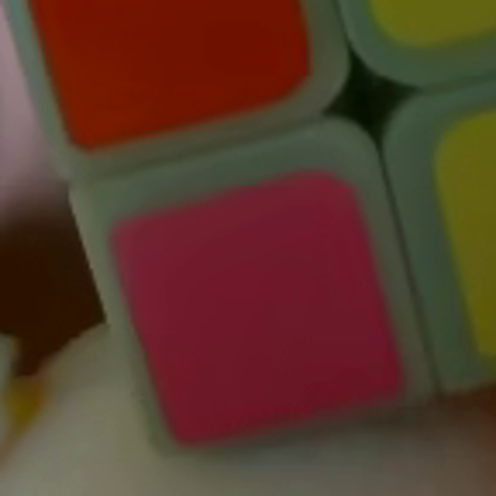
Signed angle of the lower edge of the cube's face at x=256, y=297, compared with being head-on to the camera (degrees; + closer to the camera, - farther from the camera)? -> -18
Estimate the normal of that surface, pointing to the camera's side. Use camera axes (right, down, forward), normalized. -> [-0.13, 0.26, -0.96]
